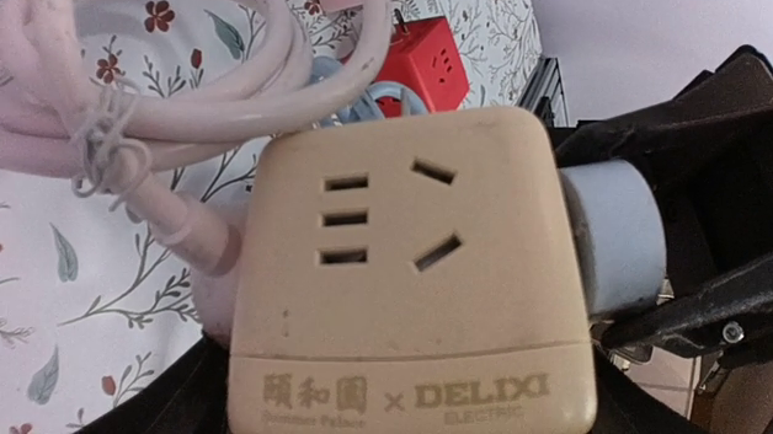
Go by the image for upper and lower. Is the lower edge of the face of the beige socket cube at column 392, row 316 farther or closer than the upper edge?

closer

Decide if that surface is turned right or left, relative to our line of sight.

left

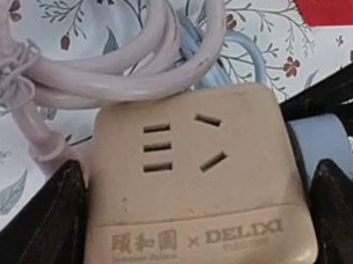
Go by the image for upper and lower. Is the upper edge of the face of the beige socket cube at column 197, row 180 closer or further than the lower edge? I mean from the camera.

further

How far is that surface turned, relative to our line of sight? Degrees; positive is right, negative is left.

-7

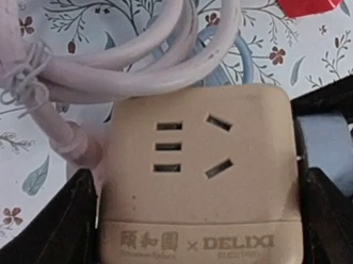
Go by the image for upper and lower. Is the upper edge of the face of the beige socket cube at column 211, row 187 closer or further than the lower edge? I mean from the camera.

further

